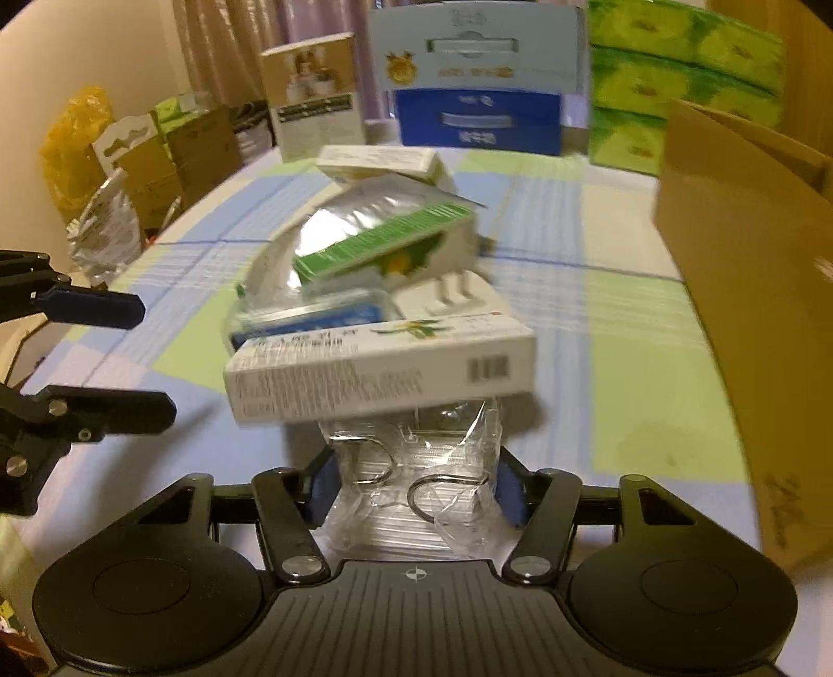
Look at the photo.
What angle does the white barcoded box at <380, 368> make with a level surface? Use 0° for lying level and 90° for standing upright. 4 degrees
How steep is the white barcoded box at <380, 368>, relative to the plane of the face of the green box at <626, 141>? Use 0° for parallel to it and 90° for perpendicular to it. 30 degrees
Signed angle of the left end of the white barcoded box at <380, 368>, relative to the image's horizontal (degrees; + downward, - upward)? 8
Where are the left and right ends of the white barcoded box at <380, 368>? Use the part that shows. <226, 389> and <536, 347>
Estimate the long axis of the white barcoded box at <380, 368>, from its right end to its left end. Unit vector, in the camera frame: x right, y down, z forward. (-0.99, 0.13, -0.11)
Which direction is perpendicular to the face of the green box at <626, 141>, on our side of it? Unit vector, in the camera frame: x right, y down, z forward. (-0.35, 0.65, -0.67)
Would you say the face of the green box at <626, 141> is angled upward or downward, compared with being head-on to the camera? Down
